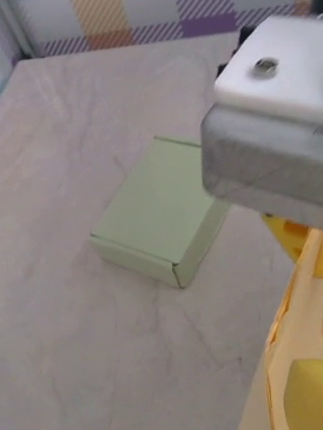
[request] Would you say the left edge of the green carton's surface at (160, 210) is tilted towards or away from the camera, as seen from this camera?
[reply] away from the camera
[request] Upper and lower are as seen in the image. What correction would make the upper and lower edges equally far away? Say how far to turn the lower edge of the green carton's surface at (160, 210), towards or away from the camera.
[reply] turn it away from the camera by 37°
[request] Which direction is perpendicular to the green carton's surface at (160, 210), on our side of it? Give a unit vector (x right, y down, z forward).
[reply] x=-0.23, y=-0.58, z=-0.78
